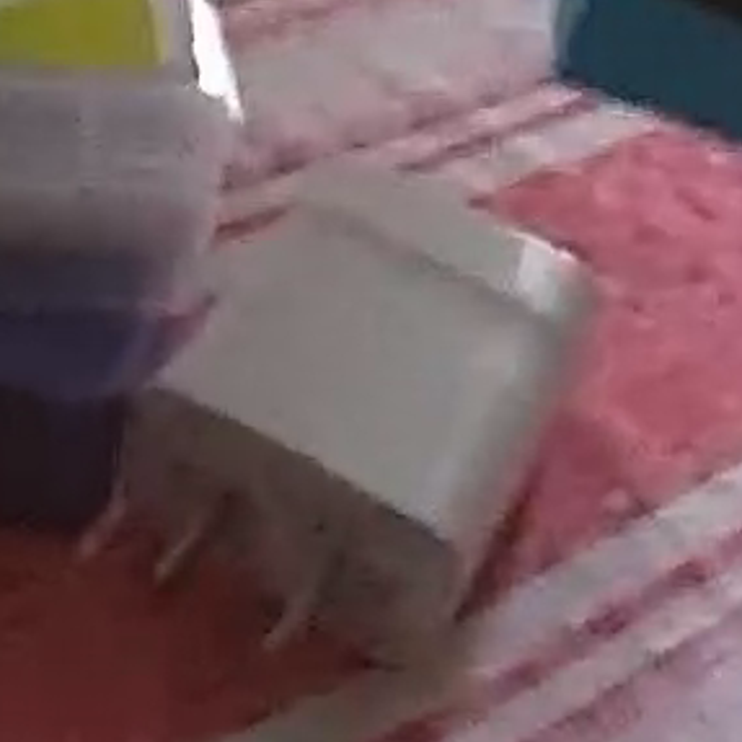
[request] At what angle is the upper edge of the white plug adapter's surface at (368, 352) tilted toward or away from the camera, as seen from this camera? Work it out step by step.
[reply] Normal (right, down, forward): (0.19, -0.72, -0.67)
Result: 48° away from the camera
